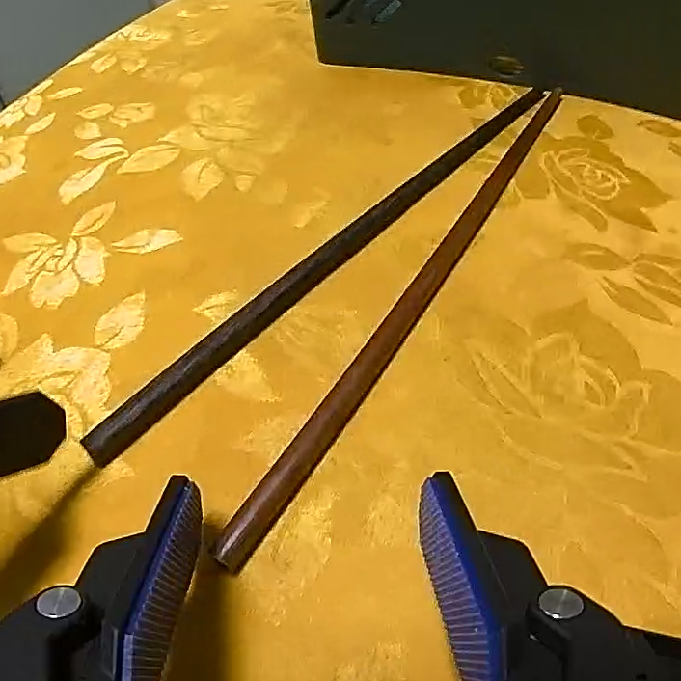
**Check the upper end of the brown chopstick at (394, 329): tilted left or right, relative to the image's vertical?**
Right

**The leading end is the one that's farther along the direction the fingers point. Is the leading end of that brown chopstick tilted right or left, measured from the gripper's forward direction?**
Right

